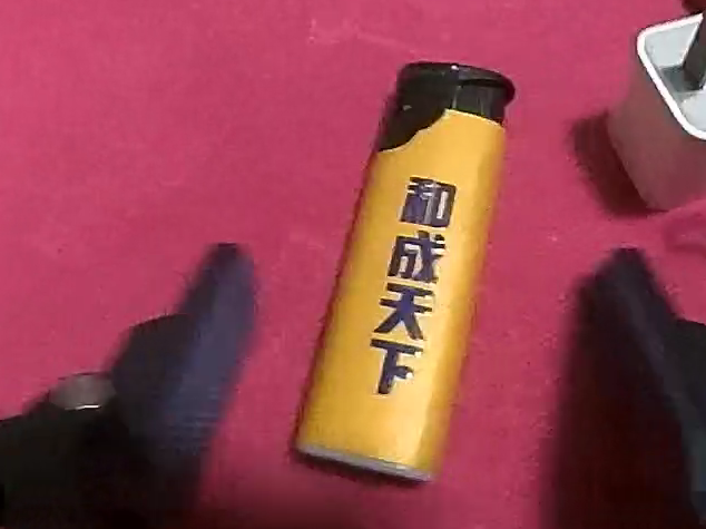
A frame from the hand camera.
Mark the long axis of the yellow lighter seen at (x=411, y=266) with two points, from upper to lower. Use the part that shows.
(x=458, y=62) and (x=362, y=469)
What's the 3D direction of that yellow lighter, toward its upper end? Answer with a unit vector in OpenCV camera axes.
[0.25, -0.91, 0.32]
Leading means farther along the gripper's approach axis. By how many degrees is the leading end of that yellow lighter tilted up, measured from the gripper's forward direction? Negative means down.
40
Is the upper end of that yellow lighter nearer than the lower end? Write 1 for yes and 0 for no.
0
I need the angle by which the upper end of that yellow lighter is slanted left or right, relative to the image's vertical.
13 degrees right
